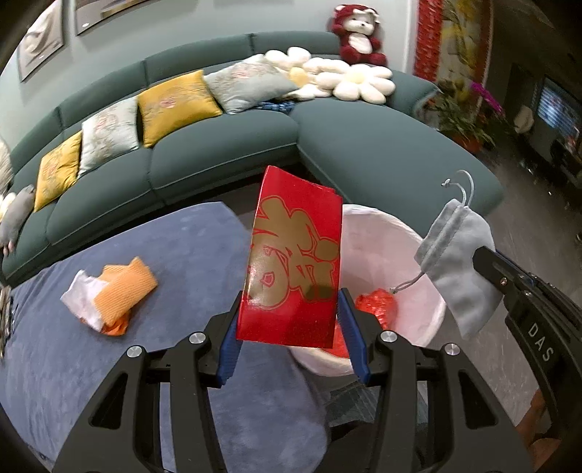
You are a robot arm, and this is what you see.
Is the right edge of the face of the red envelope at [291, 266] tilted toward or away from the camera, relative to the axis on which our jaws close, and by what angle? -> away by 24 degrees
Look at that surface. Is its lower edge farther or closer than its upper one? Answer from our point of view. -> closer
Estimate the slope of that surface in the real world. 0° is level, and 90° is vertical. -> 35 degrees
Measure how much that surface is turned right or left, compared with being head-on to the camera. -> right by 25 degrees
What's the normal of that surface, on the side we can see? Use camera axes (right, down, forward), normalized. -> [0.42, -0.28, -0.87]
